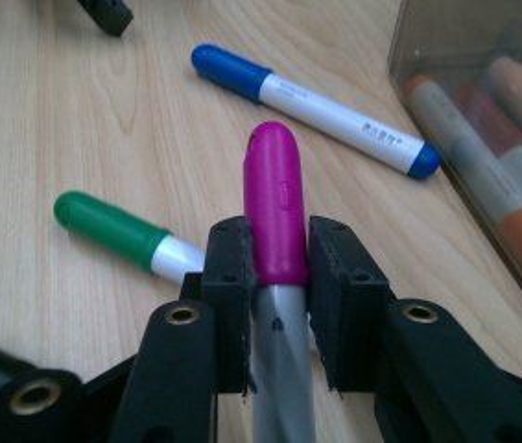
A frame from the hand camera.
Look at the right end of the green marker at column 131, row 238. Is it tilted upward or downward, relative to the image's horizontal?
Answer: Down.
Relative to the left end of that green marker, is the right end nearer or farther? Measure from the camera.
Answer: Nearer.
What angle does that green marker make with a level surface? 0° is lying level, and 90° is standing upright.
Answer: 2°.
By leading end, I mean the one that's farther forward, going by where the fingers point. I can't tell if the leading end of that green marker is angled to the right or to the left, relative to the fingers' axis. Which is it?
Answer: Left.
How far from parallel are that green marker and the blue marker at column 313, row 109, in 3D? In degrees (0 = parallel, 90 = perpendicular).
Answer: 9°.
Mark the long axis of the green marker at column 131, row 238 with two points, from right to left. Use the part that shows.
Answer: column 200, row 272 and column 56, row 201
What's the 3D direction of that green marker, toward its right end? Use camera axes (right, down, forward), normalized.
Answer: x=0.90, y=0.40, z=-0.17
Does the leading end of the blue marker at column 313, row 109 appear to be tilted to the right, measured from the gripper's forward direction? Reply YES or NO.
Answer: NO
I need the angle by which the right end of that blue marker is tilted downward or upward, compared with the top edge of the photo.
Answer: Down by 25°.
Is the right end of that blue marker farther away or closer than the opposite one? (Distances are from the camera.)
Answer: Closer.
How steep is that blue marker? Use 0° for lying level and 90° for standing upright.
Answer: 0°.
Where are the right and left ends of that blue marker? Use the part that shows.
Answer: column 437, row 167 and column 192, row 53
